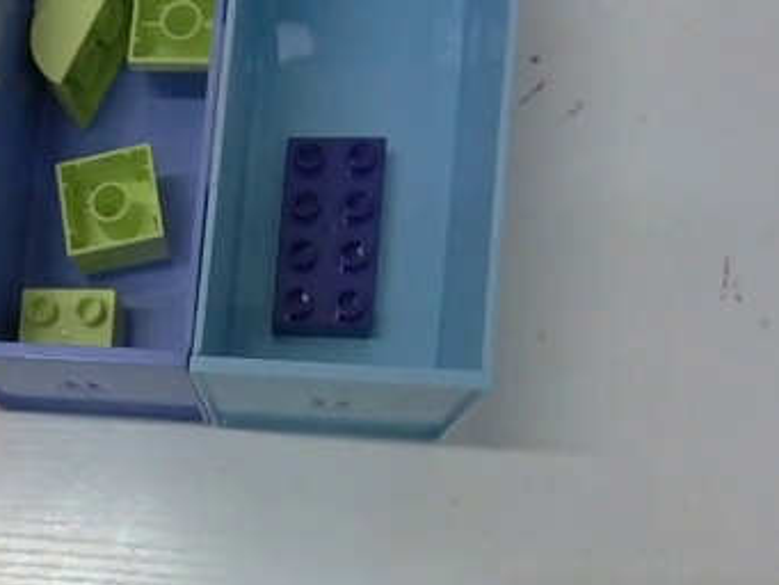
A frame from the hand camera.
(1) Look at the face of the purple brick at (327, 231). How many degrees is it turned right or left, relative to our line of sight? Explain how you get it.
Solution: Normal (right, down, forward): (0.11, -0.31, -0.94)
Result: 3 degrees right
